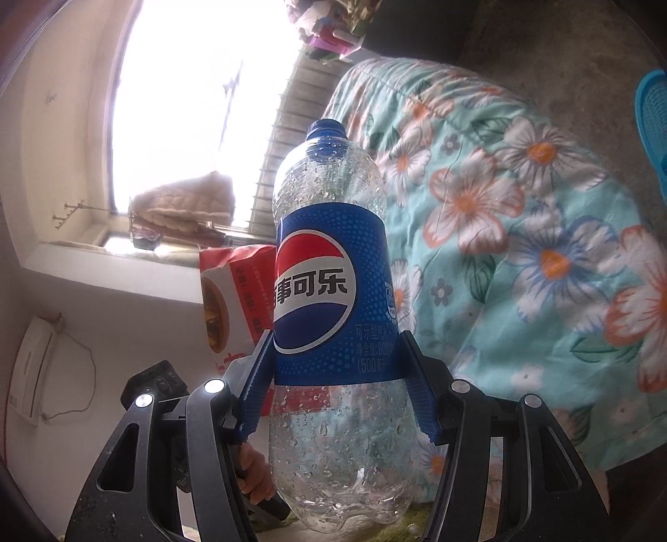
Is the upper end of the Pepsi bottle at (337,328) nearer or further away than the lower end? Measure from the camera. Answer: further away
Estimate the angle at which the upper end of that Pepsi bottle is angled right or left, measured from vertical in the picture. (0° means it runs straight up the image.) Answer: 4° left
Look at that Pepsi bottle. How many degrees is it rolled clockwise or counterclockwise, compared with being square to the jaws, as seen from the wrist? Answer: 5° counterclockwise
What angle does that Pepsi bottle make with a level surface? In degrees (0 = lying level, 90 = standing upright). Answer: 2°
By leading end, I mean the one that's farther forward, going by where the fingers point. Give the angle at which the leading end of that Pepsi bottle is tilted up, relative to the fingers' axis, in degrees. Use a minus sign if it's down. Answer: 54
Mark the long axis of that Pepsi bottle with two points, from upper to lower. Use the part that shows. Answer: (323,119) and (353,531)
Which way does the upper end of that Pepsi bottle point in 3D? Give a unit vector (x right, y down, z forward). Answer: [-0.06, -0.92, 0.37]
